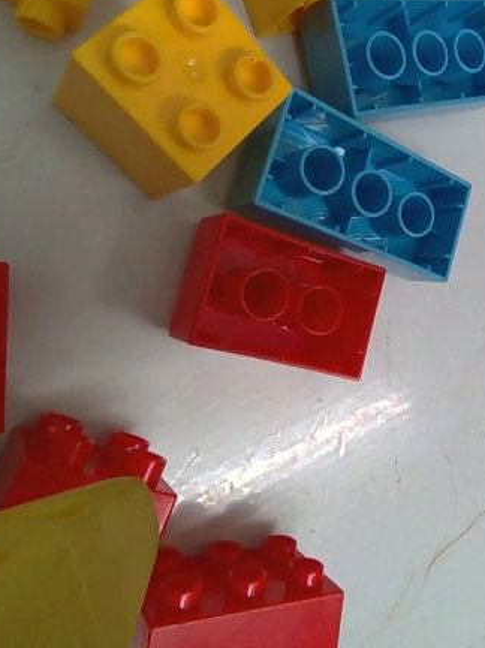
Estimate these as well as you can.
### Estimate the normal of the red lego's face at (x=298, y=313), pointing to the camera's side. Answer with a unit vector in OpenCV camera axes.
x=0.32, y=0.04, z=-0.95

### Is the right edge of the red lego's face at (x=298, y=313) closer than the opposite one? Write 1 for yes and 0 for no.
0

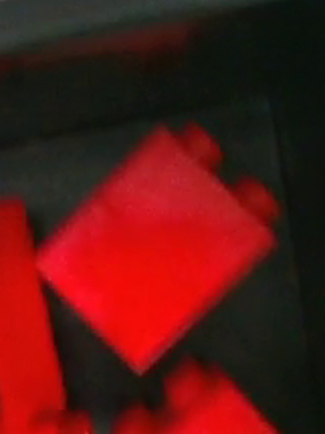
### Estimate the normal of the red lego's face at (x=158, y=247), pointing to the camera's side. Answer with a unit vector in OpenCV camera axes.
x=0.03, y=-0.05, z=-1.00

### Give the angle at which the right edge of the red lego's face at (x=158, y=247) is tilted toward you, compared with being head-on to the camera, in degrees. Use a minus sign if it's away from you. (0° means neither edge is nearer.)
-2

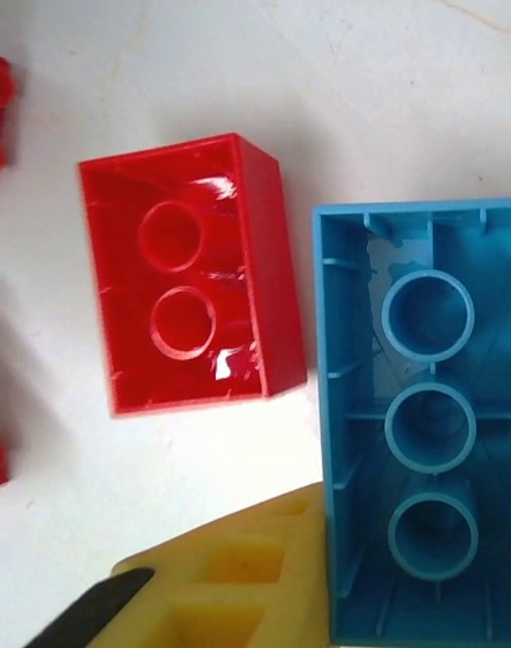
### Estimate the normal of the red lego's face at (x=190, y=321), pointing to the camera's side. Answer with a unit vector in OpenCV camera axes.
x=-0.38, y=0.03, z=-0.92

